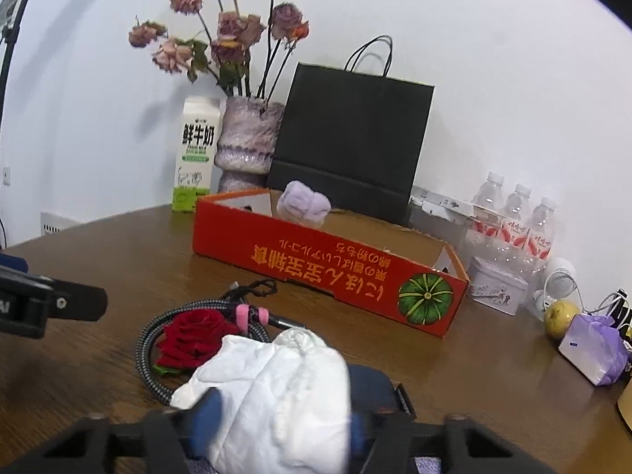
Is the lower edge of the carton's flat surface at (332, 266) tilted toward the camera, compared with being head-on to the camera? No
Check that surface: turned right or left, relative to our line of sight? Left
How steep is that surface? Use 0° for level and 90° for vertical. 88 deg
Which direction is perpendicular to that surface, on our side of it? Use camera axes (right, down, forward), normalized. x=-0.27, y=0.20, z=-0.94
